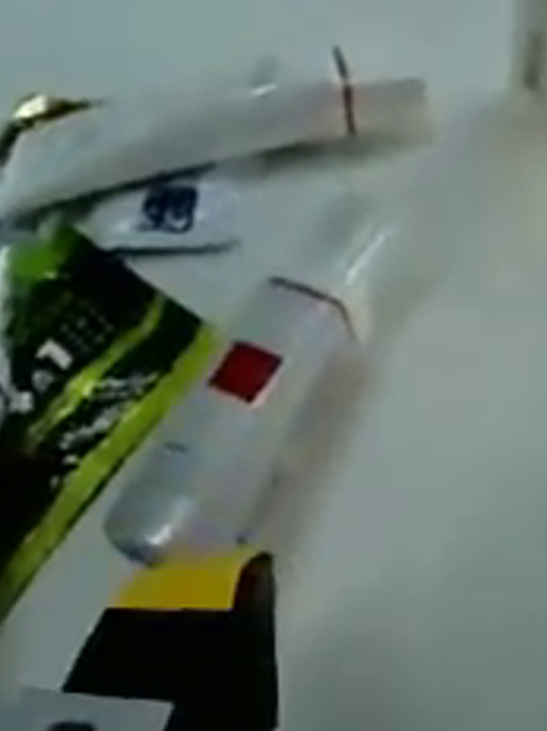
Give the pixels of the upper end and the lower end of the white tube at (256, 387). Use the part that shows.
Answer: (383, 213) and (144, 568)
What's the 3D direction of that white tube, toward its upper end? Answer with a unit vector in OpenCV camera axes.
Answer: [0.53, -0.73, 0.43]
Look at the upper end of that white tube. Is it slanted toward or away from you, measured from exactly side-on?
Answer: away from me
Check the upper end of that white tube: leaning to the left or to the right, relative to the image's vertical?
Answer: to the right
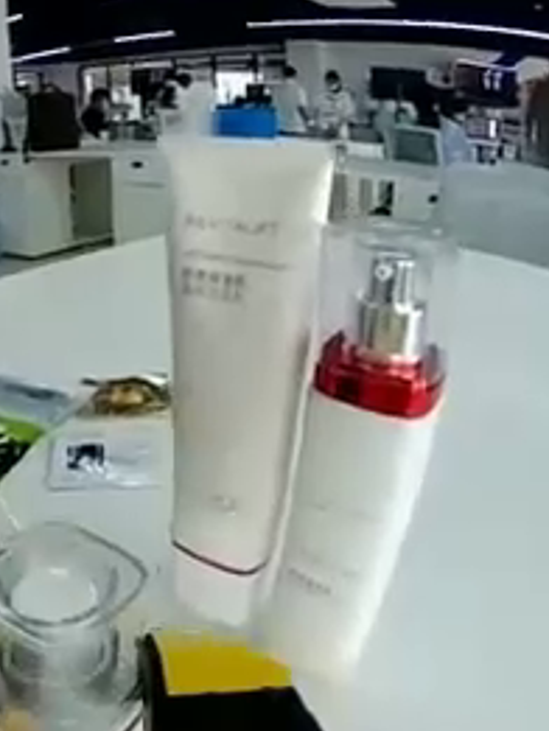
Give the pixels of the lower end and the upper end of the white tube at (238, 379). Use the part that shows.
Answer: (215, 625) and (241, 133)
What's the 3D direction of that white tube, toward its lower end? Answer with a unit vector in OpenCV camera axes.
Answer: [-0.07, 0.94, 0.32]
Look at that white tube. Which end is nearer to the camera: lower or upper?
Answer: the upper end
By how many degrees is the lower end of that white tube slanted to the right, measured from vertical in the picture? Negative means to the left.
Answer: -3
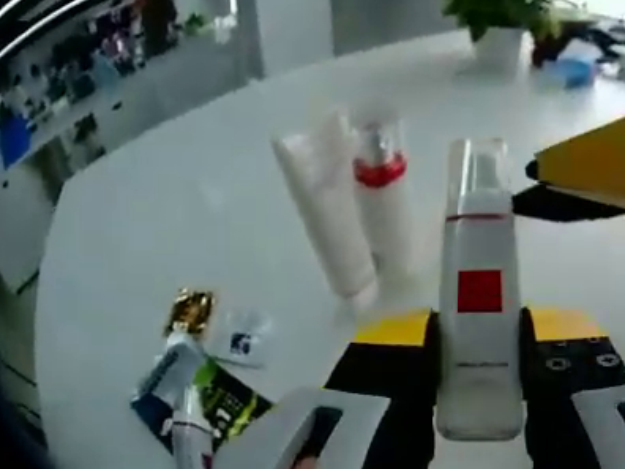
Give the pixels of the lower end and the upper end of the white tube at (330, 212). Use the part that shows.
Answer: (361, 301) and (307, 120)
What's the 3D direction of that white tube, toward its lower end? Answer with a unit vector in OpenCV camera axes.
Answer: [0.28, 0.77, 0.58]
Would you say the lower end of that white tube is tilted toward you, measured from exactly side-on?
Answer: nope
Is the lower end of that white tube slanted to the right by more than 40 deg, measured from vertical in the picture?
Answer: nope
